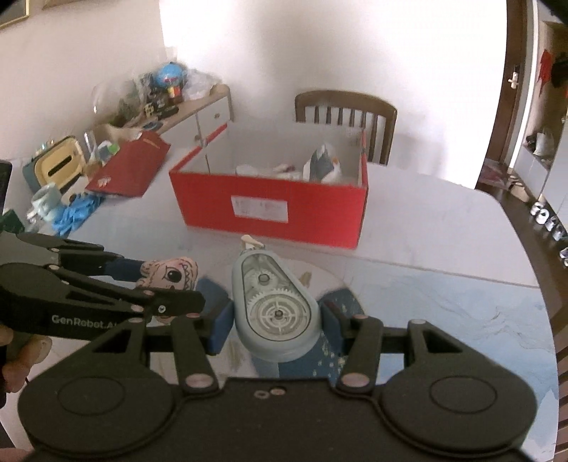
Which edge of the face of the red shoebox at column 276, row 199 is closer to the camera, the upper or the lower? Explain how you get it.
Normal (right, down, forward): x=-0.25, y=0.70, z=-0.67
Result: Upper.

